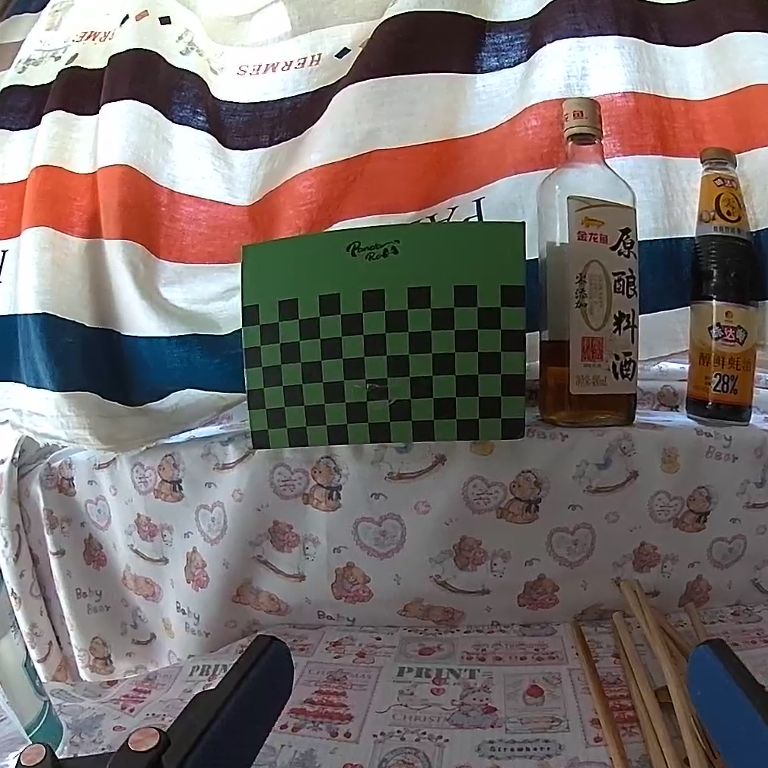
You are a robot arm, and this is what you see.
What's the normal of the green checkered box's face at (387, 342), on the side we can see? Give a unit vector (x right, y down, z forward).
[-0.16, 0.11, -0.98]
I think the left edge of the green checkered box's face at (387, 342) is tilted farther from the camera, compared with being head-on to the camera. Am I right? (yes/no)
yes
